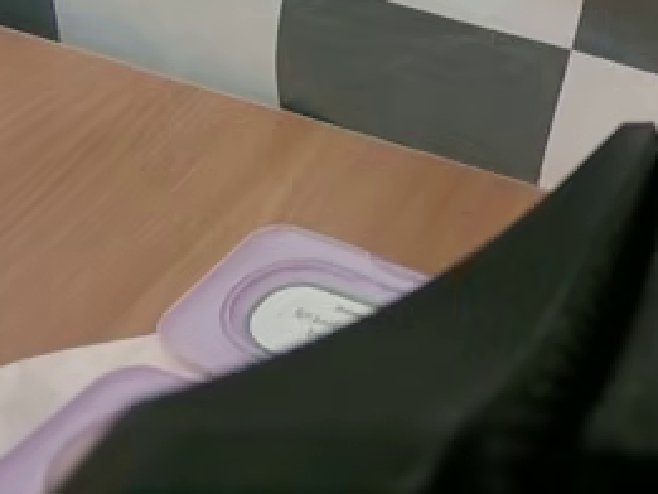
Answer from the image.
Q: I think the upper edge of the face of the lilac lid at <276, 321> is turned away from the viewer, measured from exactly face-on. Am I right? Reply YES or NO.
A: YES
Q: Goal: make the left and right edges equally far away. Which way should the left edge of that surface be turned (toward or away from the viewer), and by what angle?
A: Turn it away from the viewer by 7 deg
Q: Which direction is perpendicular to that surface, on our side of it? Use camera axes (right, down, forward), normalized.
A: [0.13, -0.70, -0.70]
